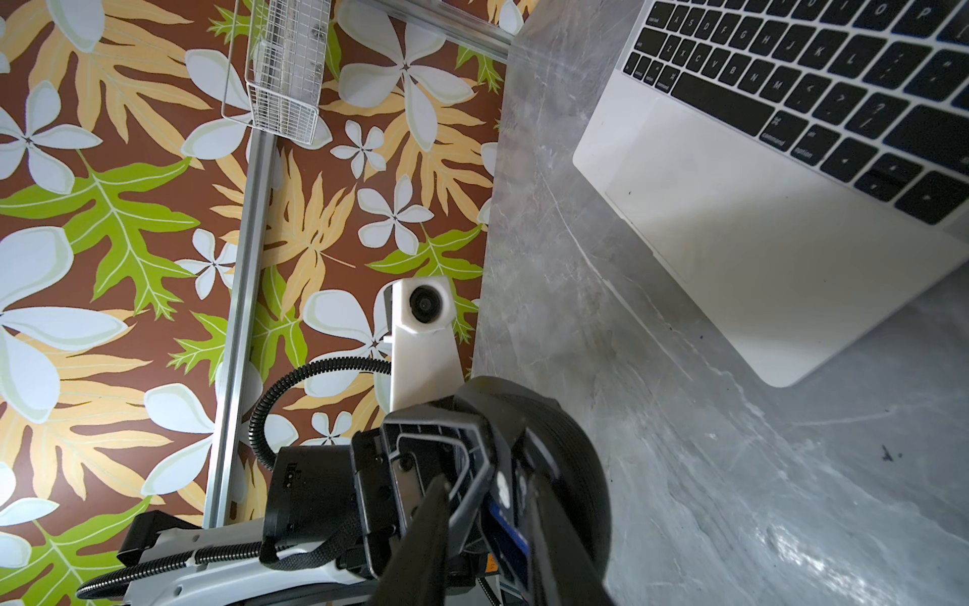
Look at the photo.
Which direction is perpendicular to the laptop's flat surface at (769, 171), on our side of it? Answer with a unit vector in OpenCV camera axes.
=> (-0.93, -0.10, -0.35)
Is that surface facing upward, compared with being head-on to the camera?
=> Yes.
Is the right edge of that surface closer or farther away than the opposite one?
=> Closer.
